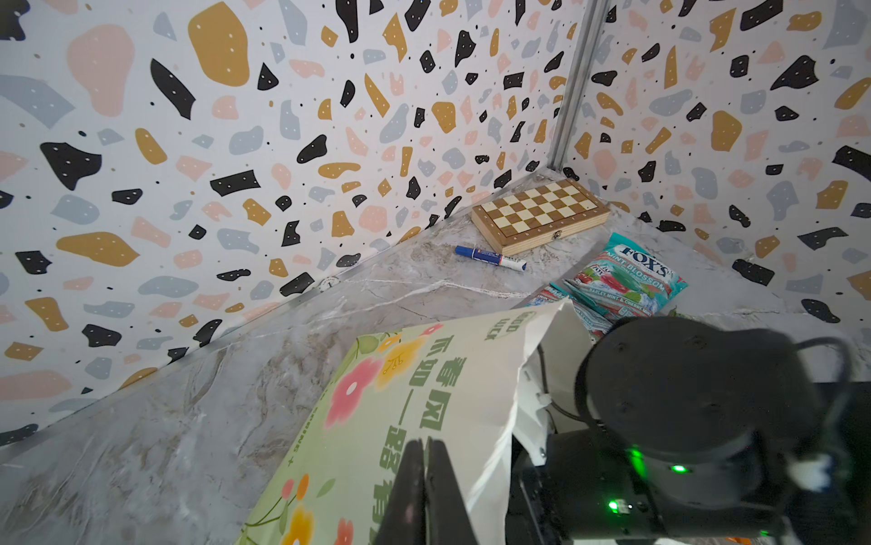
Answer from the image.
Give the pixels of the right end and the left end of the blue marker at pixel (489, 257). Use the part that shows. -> (525, 267) and (455, 248)
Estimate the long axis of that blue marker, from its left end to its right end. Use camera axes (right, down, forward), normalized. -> x=0.92, y=0.25, z=-0.31
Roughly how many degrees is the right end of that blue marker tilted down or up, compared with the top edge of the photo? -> 15 deg down
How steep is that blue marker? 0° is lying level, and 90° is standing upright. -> 2 deg
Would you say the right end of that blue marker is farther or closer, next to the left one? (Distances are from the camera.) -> closer
